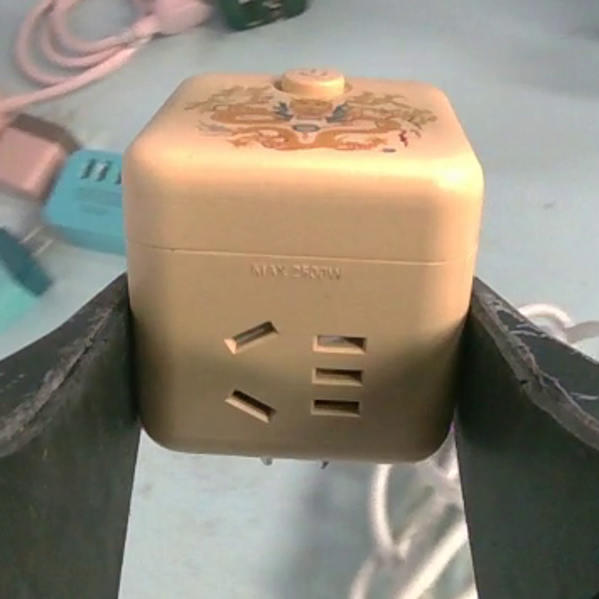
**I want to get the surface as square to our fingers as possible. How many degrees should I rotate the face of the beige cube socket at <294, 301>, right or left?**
Turn it 2° right.

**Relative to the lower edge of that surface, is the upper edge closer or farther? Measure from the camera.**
Closer.

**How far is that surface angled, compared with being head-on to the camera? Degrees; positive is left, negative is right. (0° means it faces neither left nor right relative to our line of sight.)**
4

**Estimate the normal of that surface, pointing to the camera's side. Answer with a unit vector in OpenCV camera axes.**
[-0.05, 0.51, -0.86]

